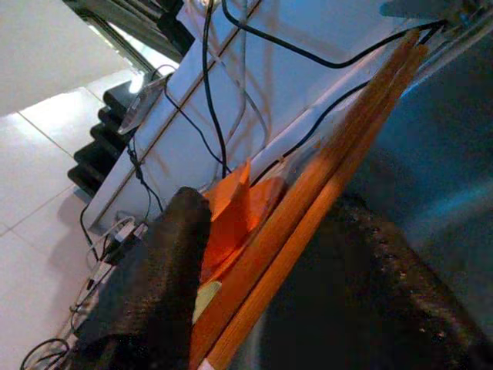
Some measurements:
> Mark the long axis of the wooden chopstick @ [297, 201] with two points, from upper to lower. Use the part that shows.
[417, 32] and [182, 361]
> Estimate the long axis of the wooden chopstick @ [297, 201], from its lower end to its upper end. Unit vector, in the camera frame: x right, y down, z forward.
(0.58, -0.70, 0.42)
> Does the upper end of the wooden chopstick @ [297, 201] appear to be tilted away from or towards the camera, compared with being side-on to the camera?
away from the camera
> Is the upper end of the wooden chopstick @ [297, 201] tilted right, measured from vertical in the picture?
yes
